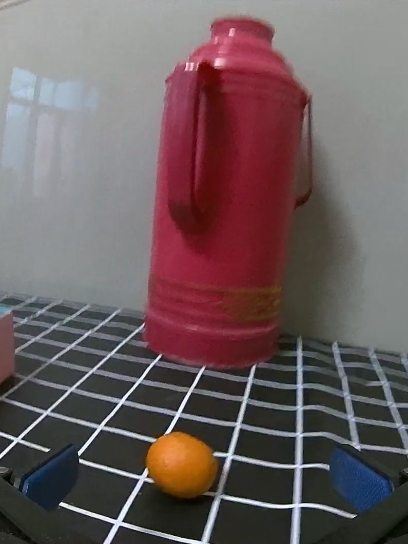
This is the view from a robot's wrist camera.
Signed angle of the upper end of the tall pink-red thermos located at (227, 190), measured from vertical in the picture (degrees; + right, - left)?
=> 7
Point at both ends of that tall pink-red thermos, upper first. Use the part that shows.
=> (248, 17) and (205, 367)
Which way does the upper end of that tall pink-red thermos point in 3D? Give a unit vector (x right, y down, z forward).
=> [0.11, -0.97, -0.23]
